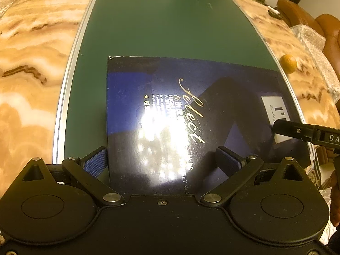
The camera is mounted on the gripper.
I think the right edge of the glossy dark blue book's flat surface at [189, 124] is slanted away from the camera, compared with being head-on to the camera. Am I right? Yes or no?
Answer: Yes
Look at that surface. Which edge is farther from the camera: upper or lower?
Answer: The upper edge
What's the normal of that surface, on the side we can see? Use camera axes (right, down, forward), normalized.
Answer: [0.27, -0.32, -0.91]
